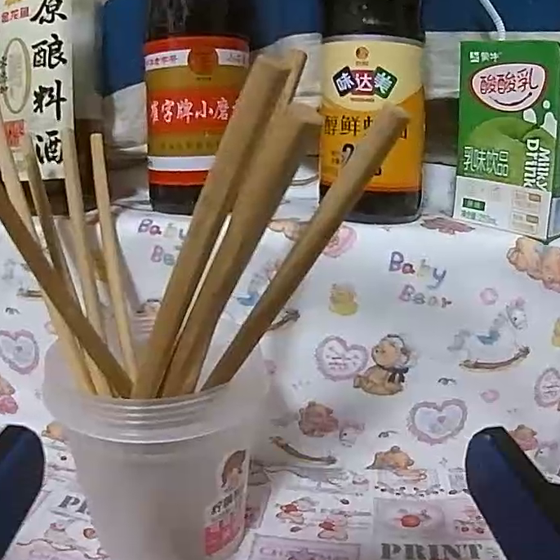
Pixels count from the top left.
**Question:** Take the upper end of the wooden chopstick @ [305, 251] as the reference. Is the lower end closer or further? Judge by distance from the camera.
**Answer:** Further

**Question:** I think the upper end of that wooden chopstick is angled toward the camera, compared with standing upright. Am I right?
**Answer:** Yes

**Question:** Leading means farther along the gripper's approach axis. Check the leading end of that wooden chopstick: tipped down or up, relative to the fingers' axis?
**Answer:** Down

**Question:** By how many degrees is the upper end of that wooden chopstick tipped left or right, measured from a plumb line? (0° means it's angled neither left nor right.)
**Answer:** 28 deg right

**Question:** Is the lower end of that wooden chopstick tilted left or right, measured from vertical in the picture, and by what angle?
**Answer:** 34 deg left

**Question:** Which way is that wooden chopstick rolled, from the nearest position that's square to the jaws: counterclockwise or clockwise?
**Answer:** Clockwise

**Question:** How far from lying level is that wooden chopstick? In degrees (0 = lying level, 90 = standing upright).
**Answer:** 55 deg

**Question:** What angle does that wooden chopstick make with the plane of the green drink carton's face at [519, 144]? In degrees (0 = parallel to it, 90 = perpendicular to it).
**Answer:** 6 deg

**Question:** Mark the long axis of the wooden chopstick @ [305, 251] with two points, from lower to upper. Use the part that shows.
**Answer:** [210, 393] and [399, 108]

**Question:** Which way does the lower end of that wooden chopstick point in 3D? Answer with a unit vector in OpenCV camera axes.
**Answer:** [-0.45, 0.68, 0.58]

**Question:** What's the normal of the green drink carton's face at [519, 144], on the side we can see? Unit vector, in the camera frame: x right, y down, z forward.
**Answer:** [-0.79, 0.15, -0.60]

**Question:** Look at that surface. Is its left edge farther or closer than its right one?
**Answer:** Farther

